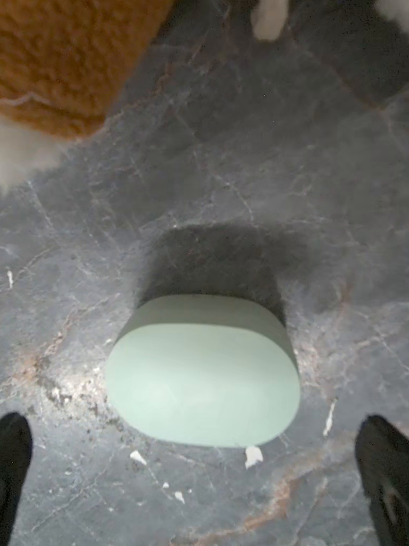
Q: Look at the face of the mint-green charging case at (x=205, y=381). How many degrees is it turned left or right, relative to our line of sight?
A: 10° left.
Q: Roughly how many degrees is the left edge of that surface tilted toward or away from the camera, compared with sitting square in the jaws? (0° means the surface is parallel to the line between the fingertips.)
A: 10° away from the camera.
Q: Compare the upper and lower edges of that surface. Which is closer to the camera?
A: The upper edge.
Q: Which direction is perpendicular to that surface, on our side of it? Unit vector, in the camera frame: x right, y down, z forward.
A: [-0.14, 0.40, -0.90]
